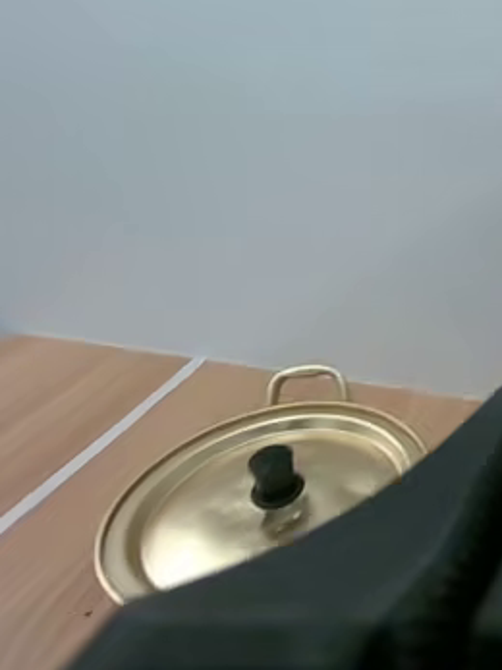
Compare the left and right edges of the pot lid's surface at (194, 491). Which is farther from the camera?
the left edge
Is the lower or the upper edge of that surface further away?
the upper edge
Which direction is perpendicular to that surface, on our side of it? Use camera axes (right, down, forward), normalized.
(-0.18, -0.86, -0.47)
